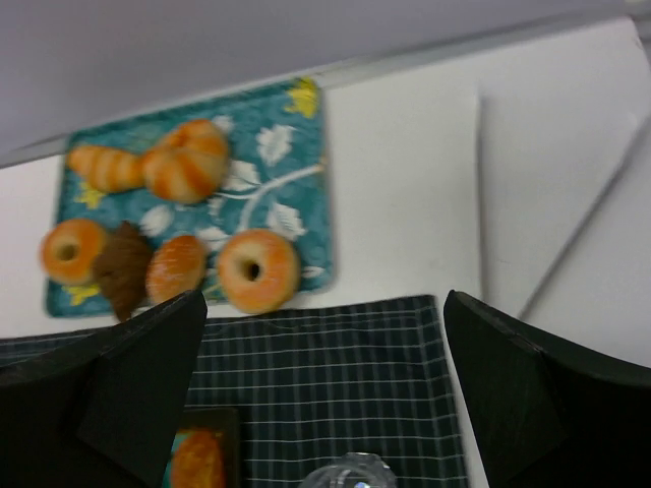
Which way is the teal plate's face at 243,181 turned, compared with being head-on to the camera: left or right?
left
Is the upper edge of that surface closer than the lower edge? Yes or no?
no
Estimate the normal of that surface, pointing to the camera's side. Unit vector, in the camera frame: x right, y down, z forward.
[-0.24, -0.26, -0.94]
